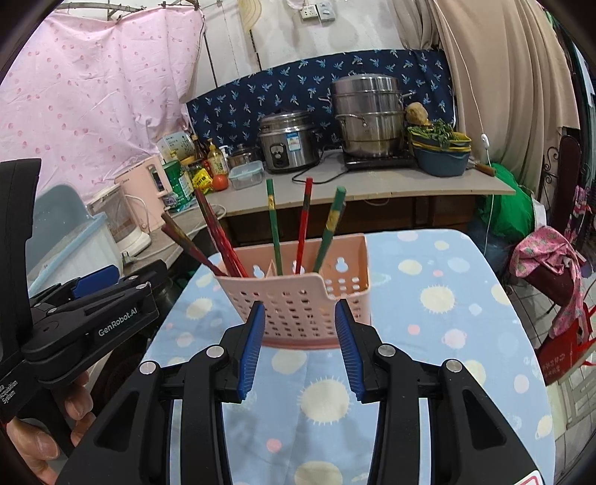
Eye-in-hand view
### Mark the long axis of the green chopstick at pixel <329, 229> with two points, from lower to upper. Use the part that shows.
<315, 272> and <343, 186>

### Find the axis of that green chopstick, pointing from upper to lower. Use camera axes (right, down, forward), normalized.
[-0.17, 0.75, 0.64]

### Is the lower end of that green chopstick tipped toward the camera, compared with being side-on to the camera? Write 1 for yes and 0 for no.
0

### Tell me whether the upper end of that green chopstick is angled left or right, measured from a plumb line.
Right

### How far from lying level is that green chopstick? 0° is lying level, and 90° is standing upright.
66°

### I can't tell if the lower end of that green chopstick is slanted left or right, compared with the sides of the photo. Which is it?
Left

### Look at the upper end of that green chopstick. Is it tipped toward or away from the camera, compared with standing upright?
Toward

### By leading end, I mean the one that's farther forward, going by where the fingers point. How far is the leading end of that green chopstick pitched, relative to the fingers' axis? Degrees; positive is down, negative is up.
62

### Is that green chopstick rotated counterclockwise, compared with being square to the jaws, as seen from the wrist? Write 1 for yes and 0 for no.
0

